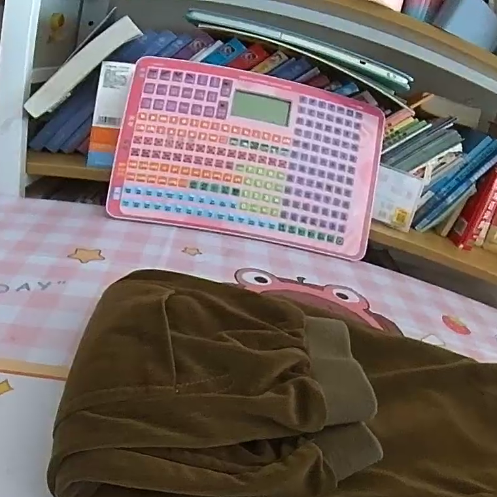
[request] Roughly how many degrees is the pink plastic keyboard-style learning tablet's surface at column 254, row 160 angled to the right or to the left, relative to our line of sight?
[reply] To the right by 11 degrees.
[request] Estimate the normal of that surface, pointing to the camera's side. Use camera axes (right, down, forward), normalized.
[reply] (0.18, -0.06, -0.98)
